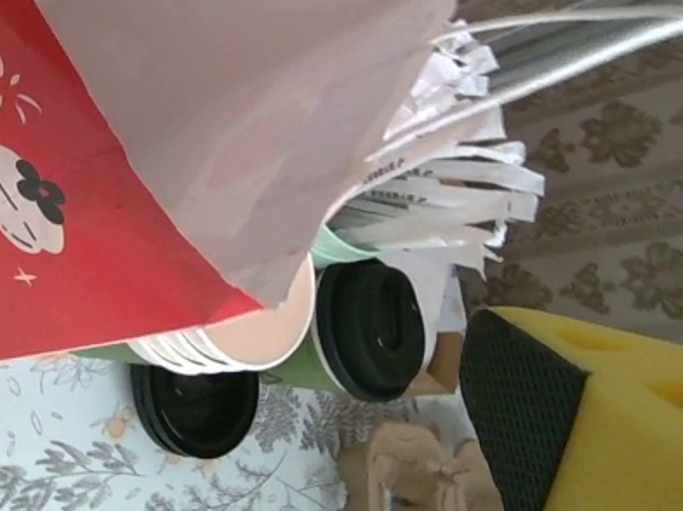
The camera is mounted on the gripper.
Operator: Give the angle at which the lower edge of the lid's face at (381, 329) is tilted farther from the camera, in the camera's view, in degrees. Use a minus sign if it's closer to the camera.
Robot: -6
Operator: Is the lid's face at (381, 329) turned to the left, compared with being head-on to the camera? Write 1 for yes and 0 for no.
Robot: 0
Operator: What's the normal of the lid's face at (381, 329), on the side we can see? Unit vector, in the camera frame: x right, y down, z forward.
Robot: x=0.79, y=-0.13, z=-0.60
